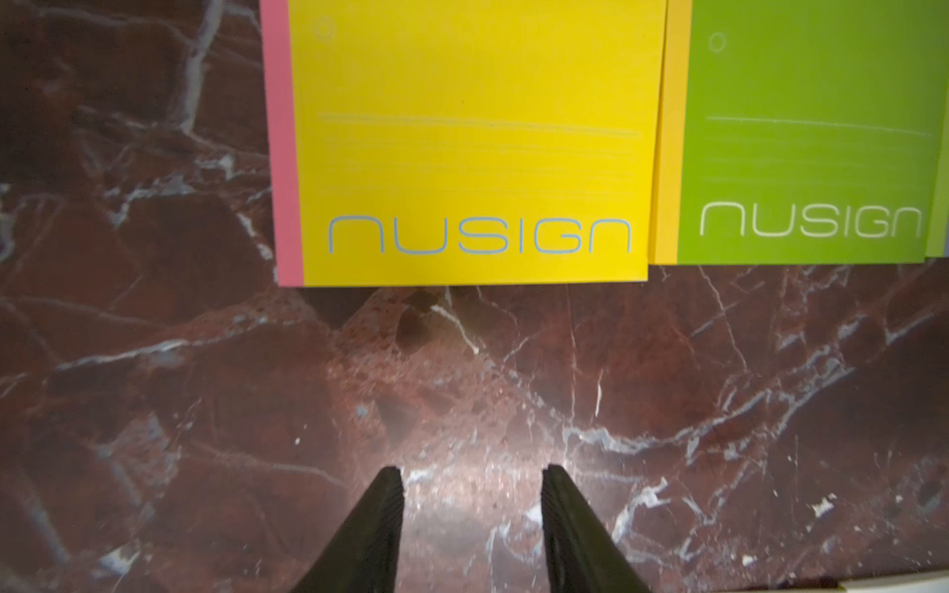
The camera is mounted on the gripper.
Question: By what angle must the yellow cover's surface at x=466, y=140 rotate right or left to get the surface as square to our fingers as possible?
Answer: turn it left by 9°

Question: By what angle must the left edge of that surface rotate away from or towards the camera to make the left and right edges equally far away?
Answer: turn it away from the camera by 8°

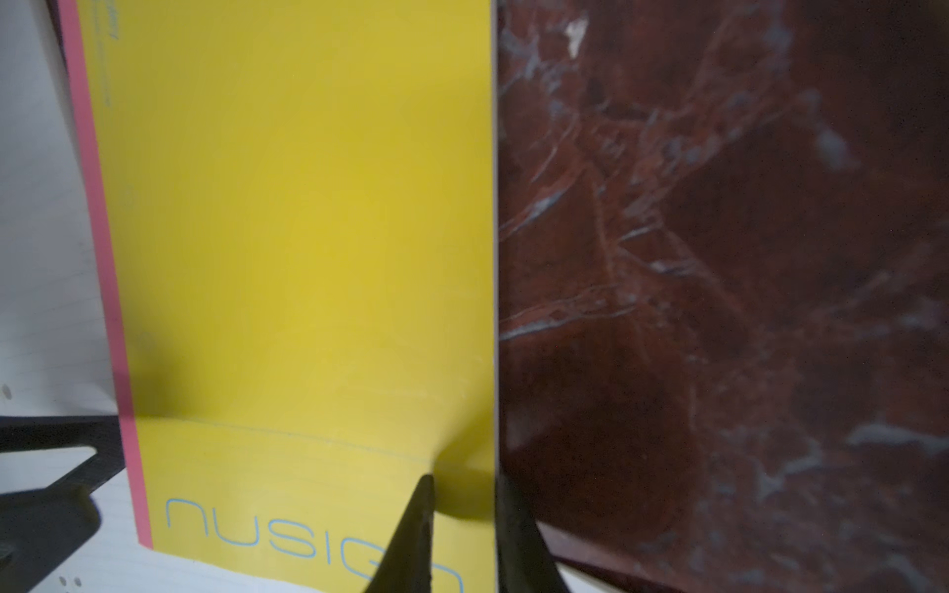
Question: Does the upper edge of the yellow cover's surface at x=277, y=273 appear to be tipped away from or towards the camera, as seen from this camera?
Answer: towards

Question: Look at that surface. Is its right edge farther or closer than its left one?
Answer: closer

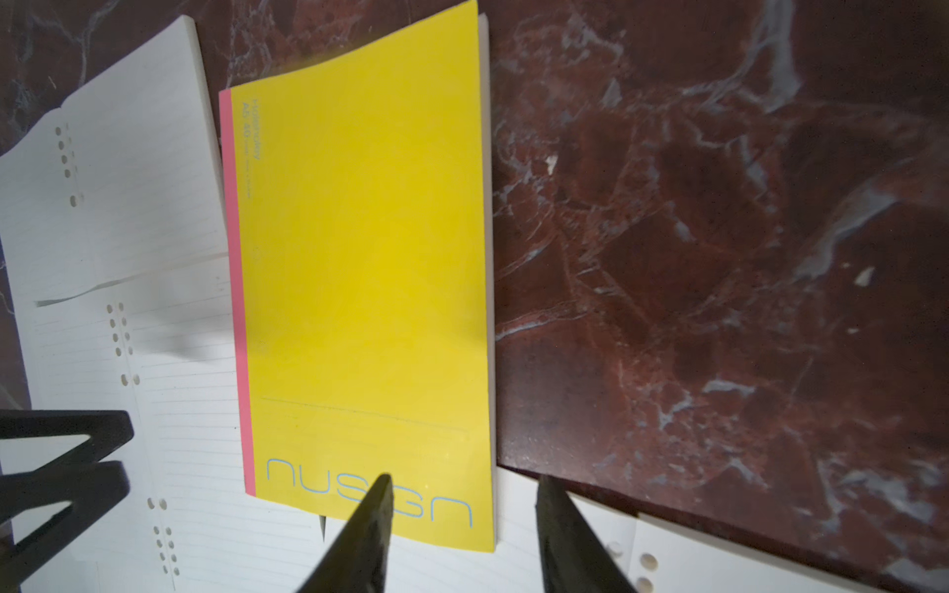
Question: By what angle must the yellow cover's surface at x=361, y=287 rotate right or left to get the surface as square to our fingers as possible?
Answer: turn it right by 21°

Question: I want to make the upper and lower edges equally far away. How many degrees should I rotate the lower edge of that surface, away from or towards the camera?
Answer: turn it towards the camera by 4°

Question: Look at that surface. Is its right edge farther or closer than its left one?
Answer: closer

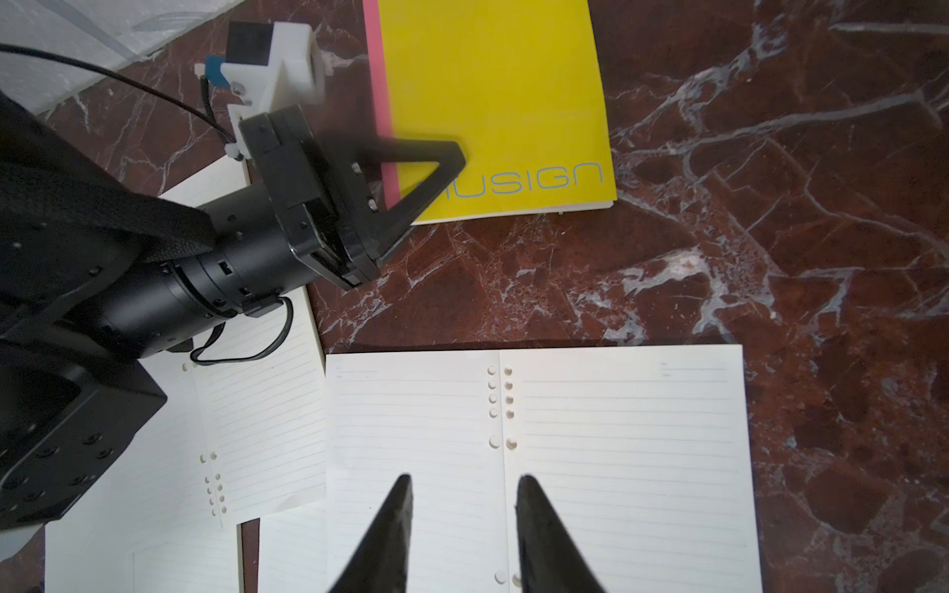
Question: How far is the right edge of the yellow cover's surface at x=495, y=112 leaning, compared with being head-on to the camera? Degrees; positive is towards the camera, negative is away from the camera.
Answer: -8

